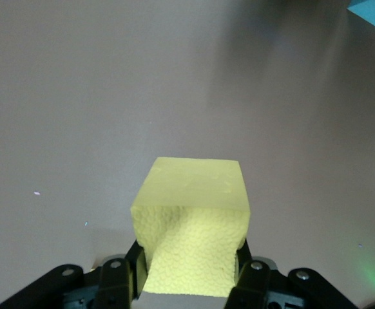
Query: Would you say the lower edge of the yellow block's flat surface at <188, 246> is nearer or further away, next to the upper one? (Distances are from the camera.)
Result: Further away.
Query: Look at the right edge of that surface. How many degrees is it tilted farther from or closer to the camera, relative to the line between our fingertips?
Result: 2° closer.
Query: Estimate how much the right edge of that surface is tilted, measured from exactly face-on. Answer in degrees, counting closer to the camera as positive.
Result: 7
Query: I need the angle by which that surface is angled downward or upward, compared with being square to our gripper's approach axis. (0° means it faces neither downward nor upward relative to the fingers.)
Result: 15° down.
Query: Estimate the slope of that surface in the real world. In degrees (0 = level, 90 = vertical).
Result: 5°.
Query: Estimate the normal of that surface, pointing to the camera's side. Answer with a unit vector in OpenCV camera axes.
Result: [-0.10, 0.34, -0.94]
